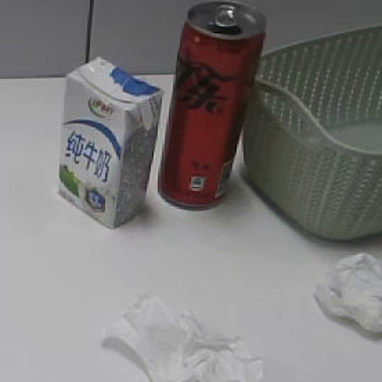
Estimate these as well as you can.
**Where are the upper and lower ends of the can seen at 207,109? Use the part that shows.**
228,1 and 188,207

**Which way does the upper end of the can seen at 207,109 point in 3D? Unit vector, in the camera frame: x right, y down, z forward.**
x=0.14, y=-0.79, z=-0.60

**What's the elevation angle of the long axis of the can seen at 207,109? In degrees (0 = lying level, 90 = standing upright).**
89°

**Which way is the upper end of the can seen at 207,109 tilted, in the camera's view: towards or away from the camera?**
Towards

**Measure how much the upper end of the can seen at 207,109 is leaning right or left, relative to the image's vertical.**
11° right

